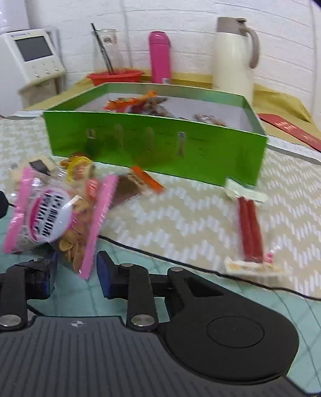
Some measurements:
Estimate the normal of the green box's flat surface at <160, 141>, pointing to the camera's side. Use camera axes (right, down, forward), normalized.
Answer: (-0.26, 0.59, -0.76)
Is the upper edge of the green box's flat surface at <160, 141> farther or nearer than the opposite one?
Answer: nearer
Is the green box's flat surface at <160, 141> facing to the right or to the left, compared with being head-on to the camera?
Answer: left
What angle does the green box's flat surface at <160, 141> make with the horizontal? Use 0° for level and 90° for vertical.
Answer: 89 degrees
